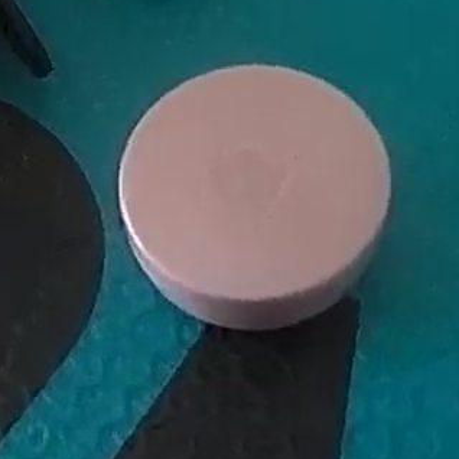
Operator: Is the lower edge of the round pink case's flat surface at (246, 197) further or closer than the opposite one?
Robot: Closer.
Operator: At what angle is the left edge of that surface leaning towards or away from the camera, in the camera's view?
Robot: Away by 2 deg.
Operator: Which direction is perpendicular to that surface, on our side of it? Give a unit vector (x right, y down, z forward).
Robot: x=-0.05, y=-0.28, z=-0.96
